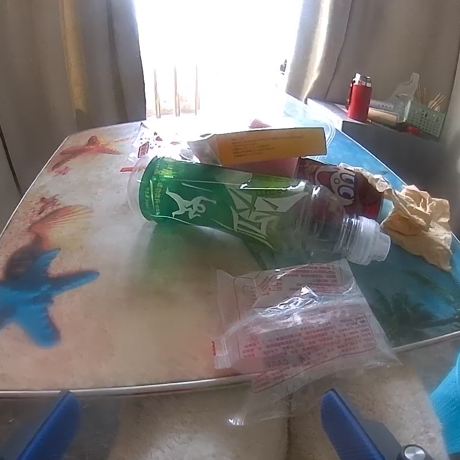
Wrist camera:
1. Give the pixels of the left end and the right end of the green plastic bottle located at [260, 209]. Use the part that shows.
[129, 182] and [388, 251]
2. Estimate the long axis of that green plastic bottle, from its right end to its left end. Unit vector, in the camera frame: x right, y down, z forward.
[-0.96, -0.24, 0.14]
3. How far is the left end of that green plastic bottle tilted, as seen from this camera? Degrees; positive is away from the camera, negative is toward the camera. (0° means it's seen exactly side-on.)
4
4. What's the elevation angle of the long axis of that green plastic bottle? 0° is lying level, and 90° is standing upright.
4 degrees.
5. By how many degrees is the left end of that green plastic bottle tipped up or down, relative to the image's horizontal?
Up by 15 degrees.
